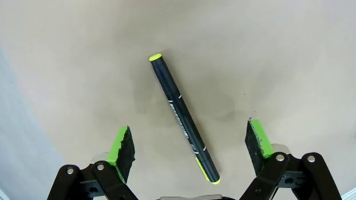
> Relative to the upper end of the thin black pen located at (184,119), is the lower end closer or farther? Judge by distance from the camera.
farther
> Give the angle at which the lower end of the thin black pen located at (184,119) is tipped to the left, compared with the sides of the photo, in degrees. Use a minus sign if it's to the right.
-25
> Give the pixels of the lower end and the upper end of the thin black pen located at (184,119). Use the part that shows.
(216,183) and (154,54)
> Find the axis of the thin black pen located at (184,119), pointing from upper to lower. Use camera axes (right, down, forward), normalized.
[0.39, 0.84, 0.37]
